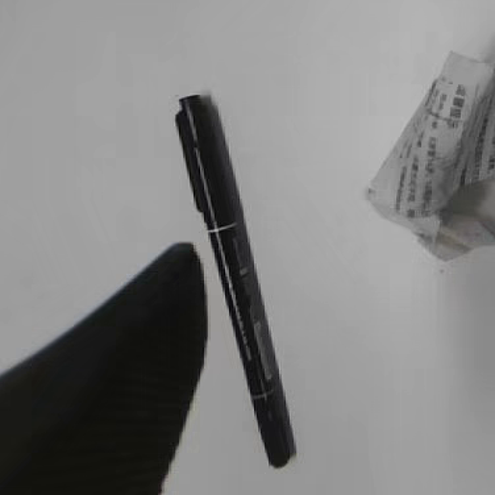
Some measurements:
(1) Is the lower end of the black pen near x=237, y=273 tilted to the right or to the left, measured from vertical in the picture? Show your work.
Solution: Ends: lower x=284, y=464; upper x=192, y=95
Result: right
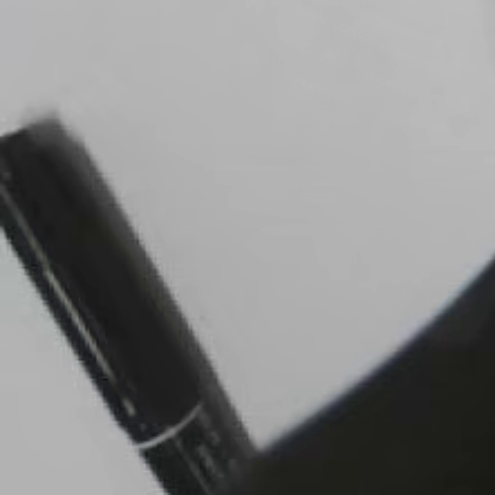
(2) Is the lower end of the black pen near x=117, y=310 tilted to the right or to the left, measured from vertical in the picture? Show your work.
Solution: Ends: lower x=217, y=491; upper x=19, y=131
Result: right
